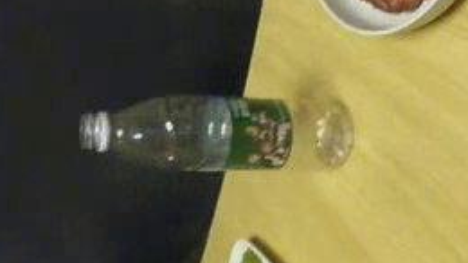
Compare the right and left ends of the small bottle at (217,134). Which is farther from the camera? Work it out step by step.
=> Ends: right (351,138); left (81,132)
Axis, left to right (right, down, forward): (0.96, 0.02, 0.28)
Result: right
